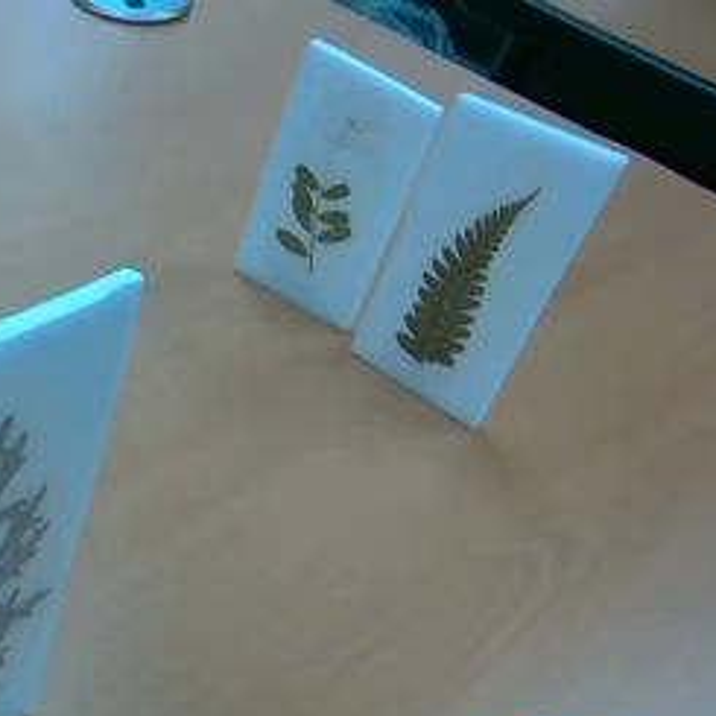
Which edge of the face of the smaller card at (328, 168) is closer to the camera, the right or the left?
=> Right.
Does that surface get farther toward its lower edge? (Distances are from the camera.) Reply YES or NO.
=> YES
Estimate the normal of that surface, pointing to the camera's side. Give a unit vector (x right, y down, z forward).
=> [-0.38, 0.34, -0.86]
